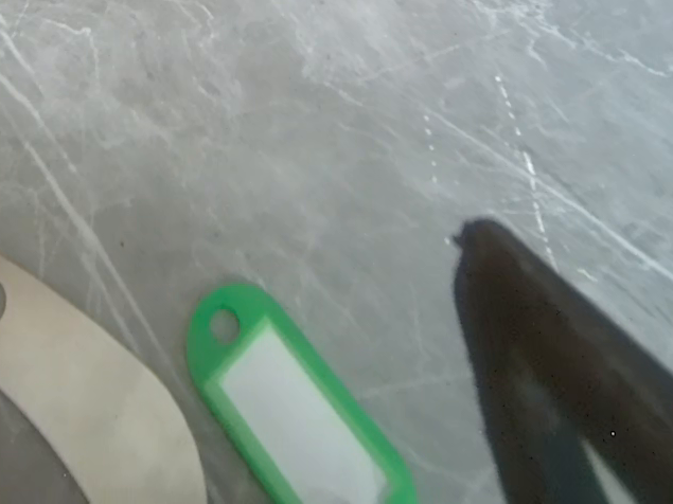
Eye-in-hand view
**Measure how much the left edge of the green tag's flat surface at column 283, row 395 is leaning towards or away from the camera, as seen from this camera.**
Towards the camera by 6 degrees.

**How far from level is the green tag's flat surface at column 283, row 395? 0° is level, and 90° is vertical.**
2 degrees.

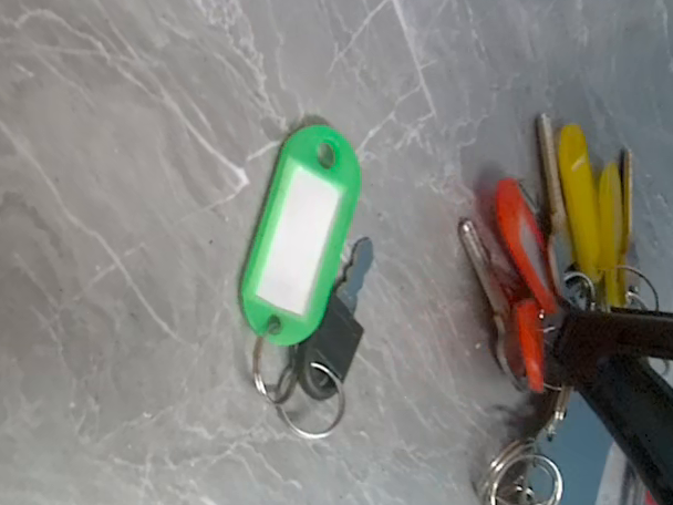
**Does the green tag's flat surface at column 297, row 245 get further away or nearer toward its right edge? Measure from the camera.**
Further away.

